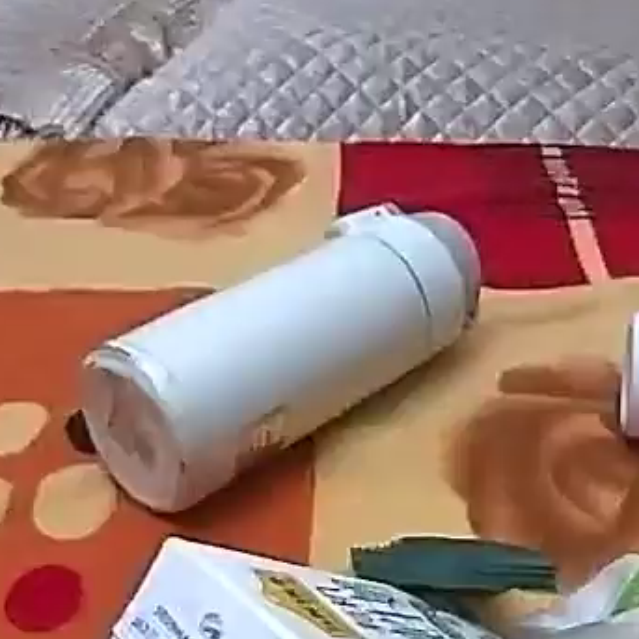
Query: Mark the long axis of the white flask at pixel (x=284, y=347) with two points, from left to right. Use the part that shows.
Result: (x=101, y=460) and (x=468, y=236)
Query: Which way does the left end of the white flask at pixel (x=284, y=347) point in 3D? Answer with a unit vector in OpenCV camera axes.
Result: x=-0.68, y=0.41, z=-0.61
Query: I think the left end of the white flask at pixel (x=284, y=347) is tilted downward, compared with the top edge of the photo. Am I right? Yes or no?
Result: Yes.
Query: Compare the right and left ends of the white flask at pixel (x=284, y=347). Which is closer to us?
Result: Left.
